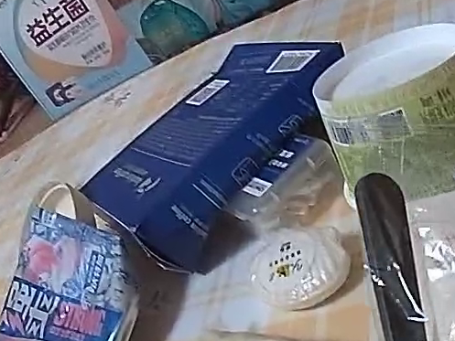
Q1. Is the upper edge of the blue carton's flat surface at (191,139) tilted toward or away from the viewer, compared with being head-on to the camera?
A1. away

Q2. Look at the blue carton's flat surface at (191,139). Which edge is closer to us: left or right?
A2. right

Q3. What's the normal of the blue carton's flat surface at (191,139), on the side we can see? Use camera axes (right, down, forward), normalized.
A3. x=-0.51, y=-0.76, z=-0.40

